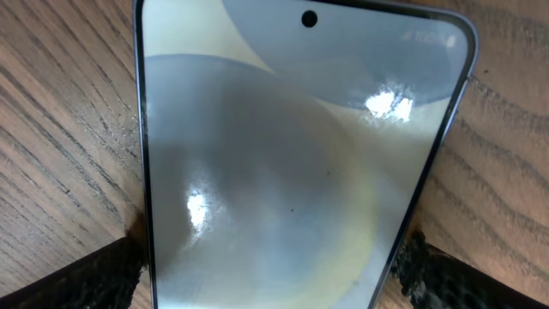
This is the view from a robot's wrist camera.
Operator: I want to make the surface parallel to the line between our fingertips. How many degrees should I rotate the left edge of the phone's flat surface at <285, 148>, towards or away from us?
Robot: 0 degrees
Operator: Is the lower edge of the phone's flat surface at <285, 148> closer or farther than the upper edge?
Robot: farther
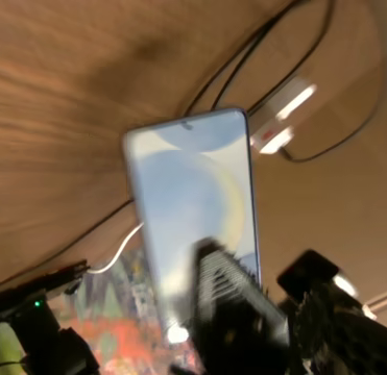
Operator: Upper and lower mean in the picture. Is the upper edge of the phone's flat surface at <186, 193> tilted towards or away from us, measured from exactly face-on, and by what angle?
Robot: 19 degrees towards
